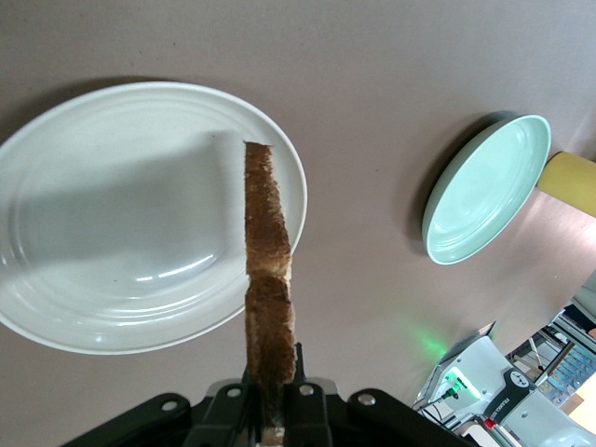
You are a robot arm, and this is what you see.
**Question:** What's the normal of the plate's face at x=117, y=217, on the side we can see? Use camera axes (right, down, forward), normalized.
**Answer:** x=0.53, y=0.48, z=-0.70

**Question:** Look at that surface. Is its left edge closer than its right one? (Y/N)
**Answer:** Y

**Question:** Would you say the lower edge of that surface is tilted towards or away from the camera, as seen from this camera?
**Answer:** away

